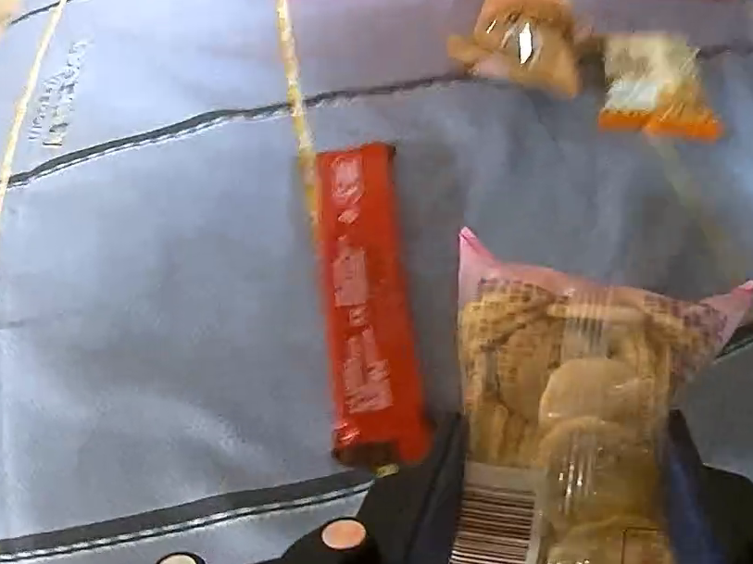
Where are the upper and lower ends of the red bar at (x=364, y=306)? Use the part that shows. (x=347, y=145) and (x=391, y=464)
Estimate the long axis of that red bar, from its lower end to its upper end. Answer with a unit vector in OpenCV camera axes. (-0.12, -0.84, 0.53)
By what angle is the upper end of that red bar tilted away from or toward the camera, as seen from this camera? Away by 32 degrees
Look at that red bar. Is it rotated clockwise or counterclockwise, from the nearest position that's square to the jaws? Counterclockwise
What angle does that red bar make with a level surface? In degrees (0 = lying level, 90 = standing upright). 1 degree
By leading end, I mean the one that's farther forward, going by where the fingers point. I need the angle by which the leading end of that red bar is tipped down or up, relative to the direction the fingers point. Up by 46 degrees
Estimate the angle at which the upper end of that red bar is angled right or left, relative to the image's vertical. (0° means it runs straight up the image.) Left by 8 degrees
